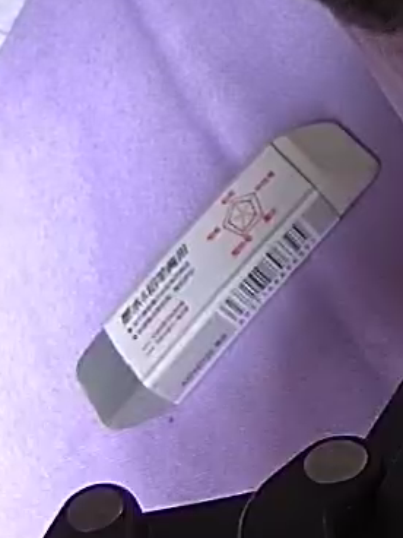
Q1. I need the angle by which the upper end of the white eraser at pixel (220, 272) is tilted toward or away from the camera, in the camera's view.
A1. toward by 1 deg

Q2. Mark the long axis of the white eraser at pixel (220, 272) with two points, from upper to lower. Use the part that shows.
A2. (352, 131) and (97, 418)

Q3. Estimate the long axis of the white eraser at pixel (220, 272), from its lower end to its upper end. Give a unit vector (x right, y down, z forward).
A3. [0.70, -0.71, -0.03]

